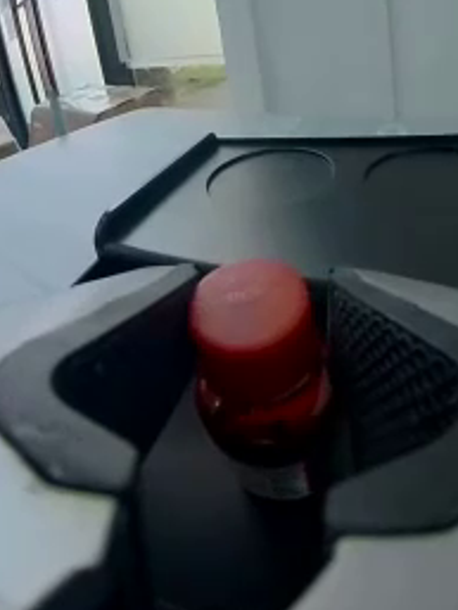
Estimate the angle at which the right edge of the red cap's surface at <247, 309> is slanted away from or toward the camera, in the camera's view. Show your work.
Normal (right, down, forward): [-0.23, -0.48, -0.85]
Result: Toward by 13°.
